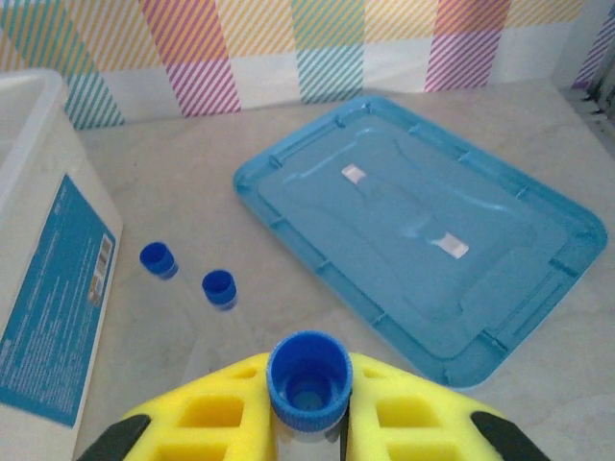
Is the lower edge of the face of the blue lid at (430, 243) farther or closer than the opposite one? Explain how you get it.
Normal (right, down, forward): x=-0.09, y=-0.60, z=-0.79
Result: closer
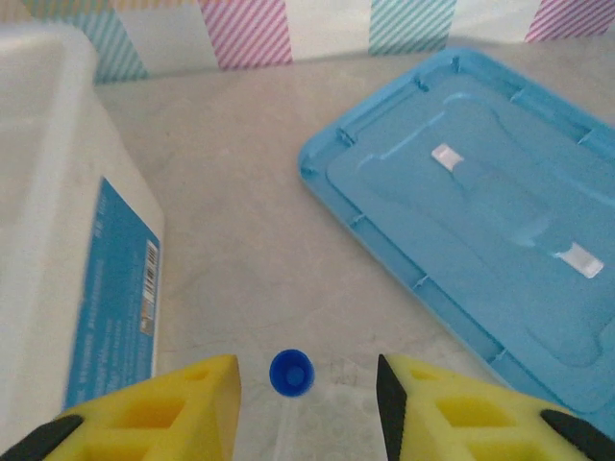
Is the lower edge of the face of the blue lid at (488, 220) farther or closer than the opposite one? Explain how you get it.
Normal (right, down, forward): x=-0.08, y=-0.46, z=-0.89
Result: closer
